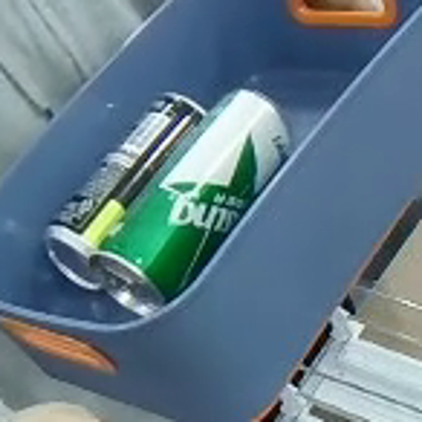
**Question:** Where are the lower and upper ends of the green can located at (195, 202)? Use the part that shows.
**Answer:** (120, 302) and (273, 104)

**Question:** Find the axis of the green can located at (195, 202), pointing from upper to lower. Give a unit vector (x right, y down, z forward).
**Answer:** (-0.55, 0.71, -0.43)

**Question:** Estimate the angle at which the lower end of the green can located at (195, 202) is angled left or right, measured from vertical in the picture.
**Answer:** 38 deg left

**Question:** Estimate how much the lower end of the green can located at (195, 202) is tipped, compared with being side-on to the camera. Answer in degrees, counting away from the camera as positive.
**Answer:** -26

